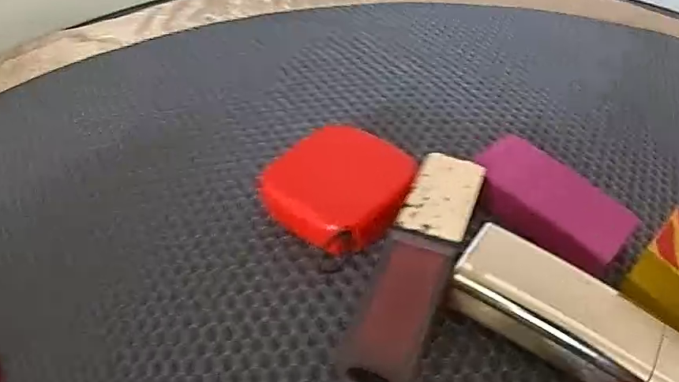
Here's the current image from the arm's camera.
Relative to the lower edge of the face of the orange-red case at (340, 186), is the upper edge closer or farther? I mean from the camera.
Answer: Farther
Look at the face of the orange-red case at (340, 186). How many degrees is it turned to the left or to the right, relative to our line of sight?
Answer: To the left by 4°
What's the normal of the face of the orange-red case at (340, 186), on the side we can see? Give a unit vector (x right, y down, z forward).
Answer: x=-0.05, y=-0.69, z=-0.72
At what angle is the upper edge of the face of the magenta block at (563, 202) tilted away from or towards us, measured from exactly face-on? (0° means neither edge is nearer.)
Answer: Away from us by 43°
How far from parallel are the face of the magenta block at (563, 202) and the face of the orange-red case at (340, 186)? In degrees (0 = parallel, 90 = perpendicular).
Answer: 3°
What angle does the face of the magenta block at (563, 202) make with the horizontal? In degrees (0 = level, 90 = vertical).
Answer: 3°
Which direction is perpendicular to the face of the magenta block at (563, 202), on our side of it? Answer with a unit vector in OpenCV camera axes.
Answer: x=-0.10, y=-0.68, z=-0.73
